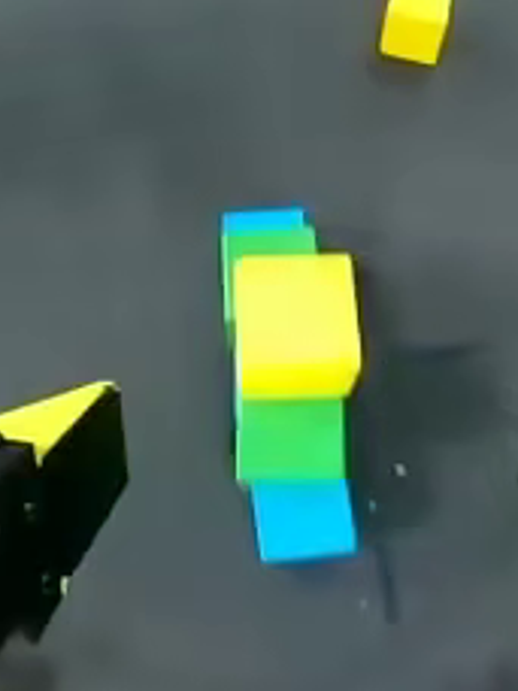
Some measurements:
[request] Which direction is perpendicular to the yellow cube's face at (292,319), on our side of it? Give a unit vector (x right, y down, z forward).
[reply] (-0.02, -0.31, -0.95)
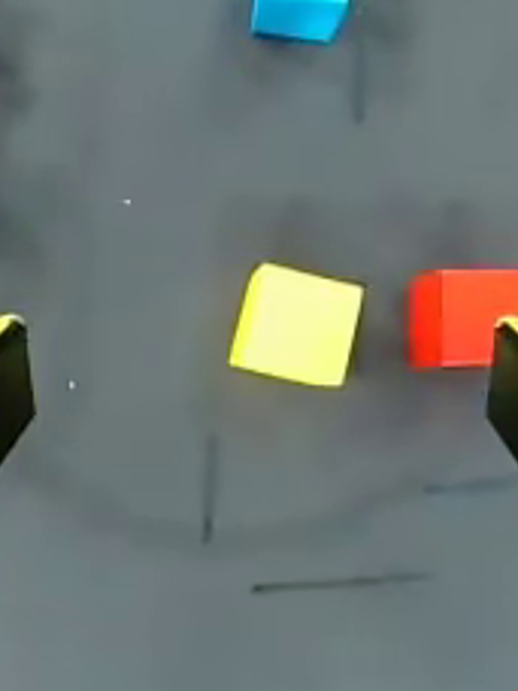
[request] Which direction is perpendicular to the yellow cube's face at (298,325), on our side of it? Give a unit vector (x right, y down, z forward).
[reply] (0.11, -0.02, -0.99)
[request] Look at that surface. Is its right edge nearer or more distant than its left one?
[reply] more distant
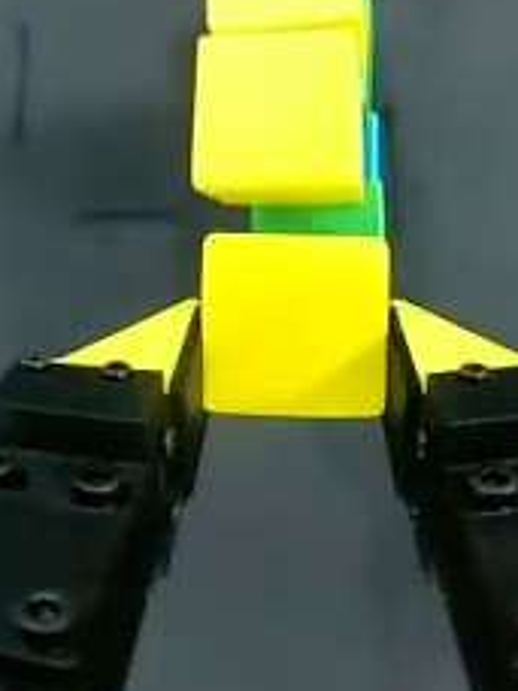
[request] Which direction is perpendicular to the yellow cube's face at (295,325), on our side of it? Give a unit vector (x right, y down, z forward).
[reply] (-0.20, 0.04, -0.98)
